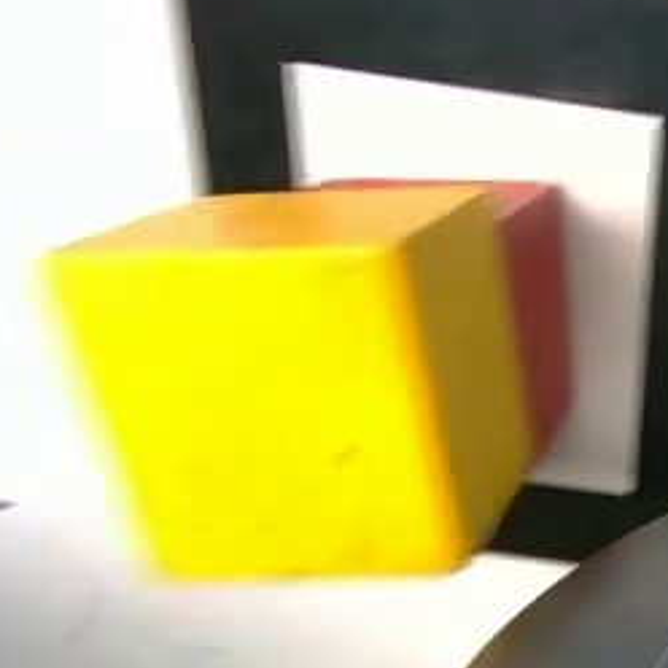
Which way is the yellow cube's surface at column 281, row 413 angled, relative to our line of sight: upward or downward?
Downward
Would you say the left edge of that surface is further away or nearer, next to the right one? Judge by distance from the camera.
Further away
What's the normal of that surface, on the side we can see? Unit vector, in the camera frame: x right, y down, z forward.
x=-0.37, y=0.29, z=-0.88
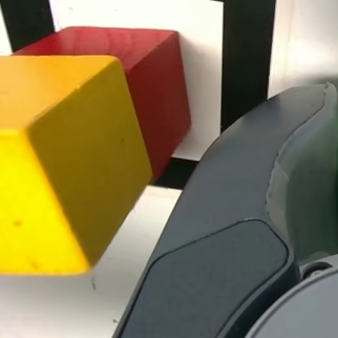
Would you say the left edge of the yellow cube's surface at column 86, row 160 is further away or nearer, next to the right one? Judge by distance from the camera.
Nearer
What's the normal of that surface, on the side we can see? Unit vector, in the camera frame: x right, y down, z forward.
x=0.92, y=0.01, z=-0.40
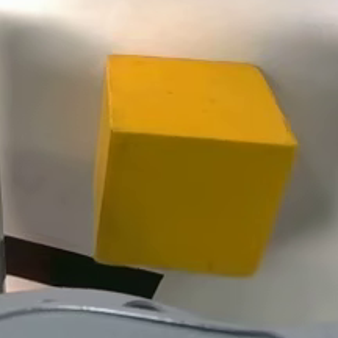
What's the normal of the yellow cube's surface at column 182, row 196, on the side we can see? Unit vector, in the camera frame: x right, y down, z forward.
x=0.11, y=0.56, z=-0.82
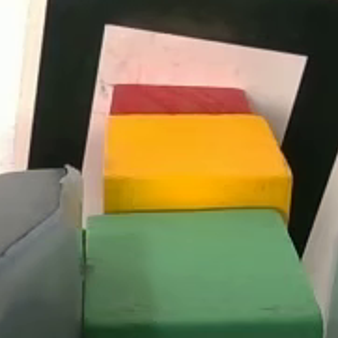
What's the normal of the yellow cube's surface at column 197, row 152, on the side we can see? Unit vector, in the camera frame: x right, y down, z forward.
x=0.04, y=-0.92, z=-0.39
